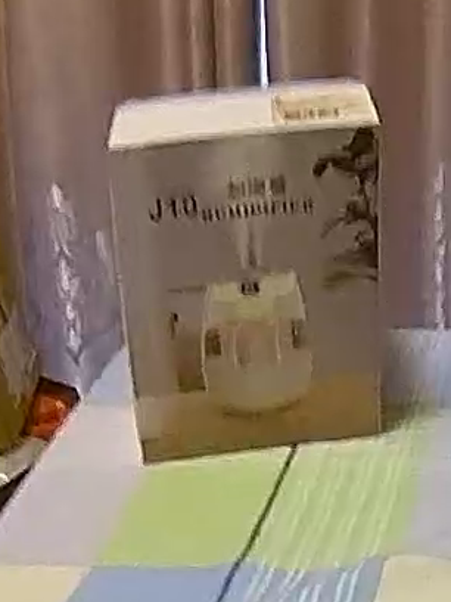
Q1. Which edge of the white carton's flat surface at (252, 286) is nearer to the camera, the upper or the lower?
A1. upper

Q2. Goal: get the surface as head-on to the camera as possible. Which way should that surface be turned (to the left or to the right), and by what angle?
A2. turn it left by 1 degree

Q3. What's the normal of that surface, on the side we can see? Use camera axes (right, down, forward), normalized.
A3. [0.00, 0.33, -0.94]

